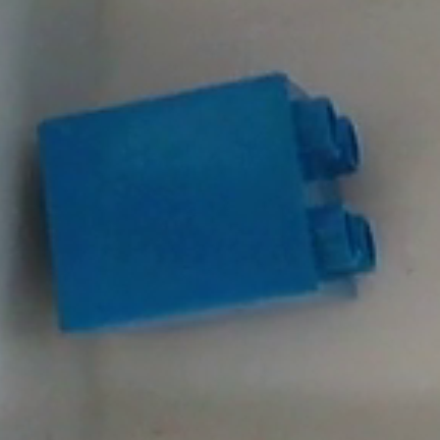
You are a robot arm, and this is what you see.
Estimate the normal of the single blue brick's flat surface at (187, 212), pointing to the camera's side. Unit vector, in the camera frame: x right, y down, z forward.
(-0.28, -0.12, -0.95)
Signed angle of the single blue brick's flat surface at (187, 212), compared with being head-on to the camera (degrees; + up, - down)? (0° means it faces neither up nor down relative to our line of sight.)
8
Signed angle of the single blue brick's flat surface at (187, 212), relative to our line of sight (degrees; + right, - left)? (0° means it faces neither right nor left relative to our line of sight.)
-18
